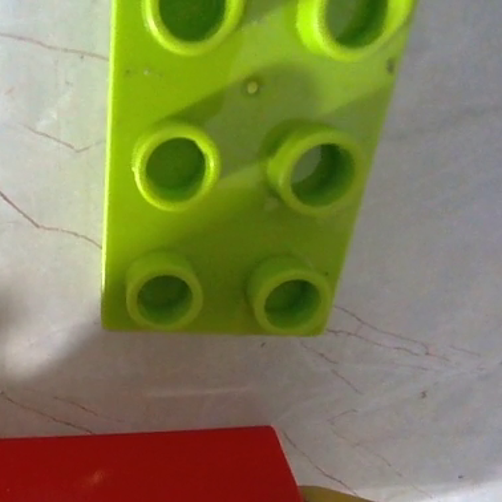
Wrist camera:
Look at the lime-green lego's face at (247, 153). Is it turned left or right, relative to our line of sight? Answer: right
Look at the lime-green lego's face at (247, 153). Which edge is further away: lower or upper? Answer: the lower edge
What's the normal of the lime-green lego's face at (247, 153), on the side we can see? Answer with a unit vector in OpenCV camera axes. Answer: (0.21, 0.38, -0.90)
